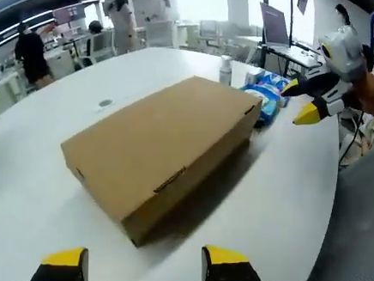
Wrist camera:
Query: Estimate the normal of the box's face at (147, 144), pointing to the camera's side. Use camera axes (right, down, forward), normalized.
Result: [0.02, -0.76, -0.65]
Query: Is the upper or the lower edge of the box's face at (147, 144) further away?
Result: the upper edge
